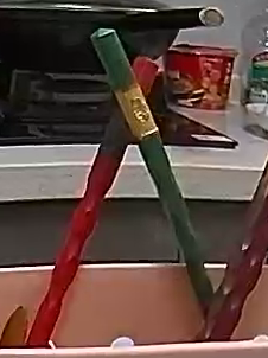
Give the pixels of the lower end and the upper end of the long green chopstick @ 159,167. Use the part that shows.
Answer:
211,309 and 99,29
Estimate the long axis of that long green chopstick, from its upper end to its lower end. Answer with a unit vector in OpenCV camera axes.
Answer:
(0.34, 0.88, 0.34)
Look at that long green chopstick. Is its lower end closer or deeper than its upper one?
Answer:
Deeper.
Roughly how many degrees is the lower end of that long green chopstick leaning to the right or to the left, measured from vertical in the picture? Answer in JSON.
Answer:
{"direction": "right", "degrees": 22}
